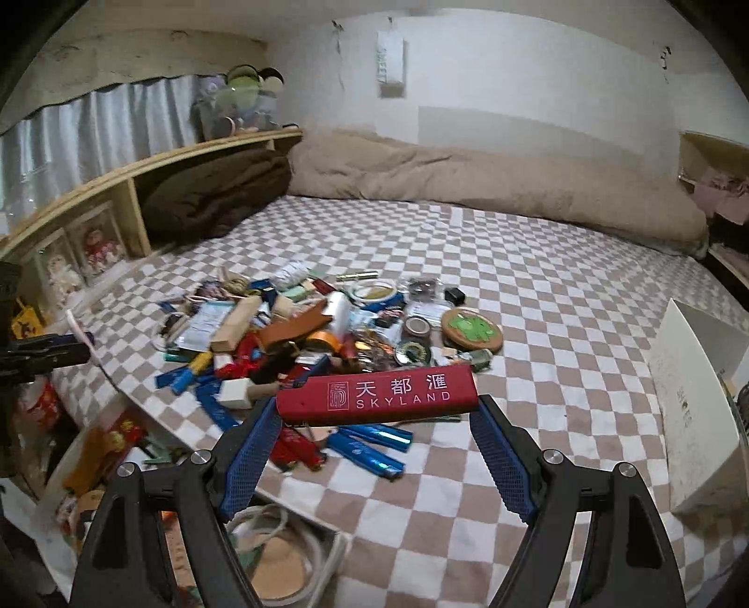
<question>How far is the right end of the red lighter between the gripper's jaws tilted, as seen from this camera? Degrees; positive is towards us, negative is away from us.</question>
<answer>0</answer>
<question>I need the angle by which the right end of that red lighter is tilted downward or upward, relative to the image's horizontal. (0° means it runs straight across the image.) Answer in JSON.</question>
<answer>{"direction": "up", "degrees": 6}</answer>
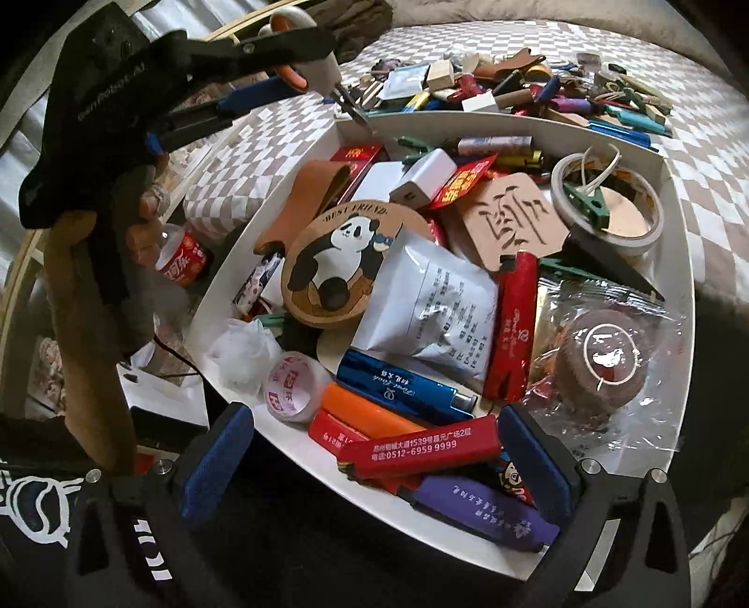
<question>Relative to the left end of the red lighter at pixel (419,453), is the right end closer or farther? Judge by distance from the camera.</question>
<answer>Closer</answer>
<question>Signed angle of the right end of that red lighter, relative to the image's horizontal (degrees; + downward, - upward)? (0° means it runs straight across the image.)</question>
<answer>-10</answer>
